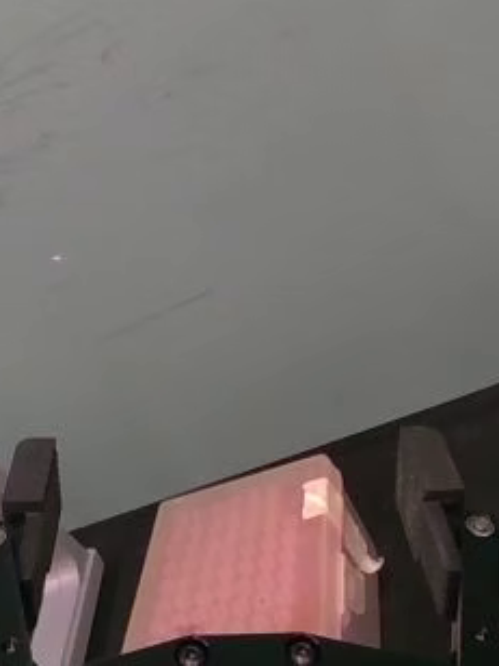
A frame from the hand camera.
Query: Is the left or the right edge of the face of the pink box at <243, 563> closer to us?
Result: the right edge
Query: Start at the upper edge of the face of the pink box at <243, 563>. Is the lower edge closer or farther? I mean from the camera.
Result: closer
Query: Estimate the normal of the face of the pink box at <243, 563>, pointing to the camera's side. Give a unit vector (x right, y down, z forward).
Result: [-0.43, -0.76, -0.48]
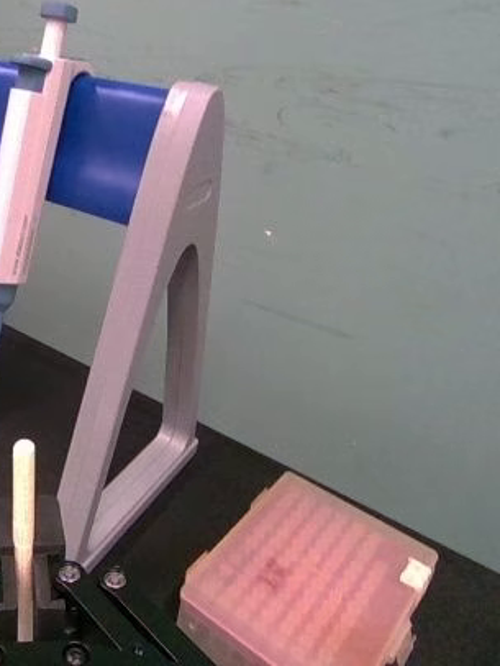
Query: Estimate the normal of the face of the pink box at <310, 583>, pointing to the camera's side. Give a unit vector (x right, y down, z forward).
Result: [0.23, -0.84, -0.49]
